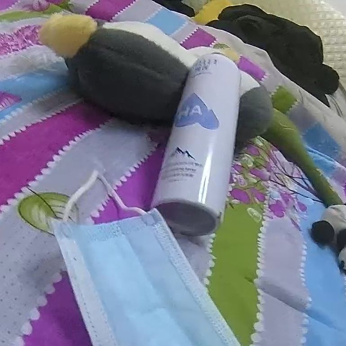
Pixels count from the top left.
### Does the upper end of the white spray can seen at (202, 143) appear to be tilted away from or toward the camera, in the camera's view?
away from the camera

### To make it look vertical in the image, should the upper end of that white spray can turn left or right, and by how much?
turn it 11 degrees left

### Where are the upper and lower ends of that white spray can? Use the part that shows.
(218, 53) and (184, 234)

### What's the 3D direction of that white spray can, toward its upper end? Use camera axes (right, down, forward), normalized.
x=0.19, y=-0.81, z=0.55

